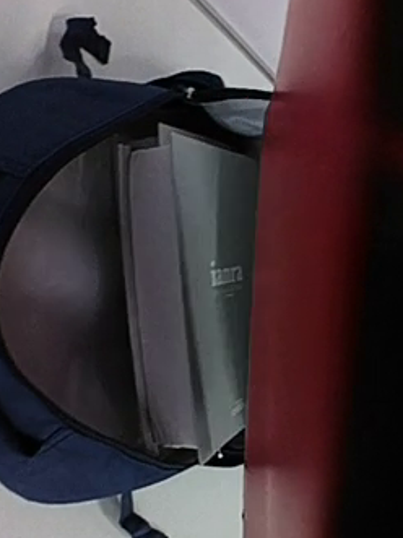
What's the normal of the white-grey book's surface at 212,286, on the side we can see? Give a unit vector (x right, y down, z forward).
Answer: [0.82, -0.05, -0.58]
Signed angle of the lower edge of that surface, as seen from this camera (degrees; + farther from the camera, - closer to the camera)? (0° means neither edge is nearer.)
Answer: -3
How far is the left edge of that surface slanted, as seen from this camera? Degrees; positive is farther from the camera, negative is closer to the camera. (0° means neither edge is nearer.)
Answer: -56
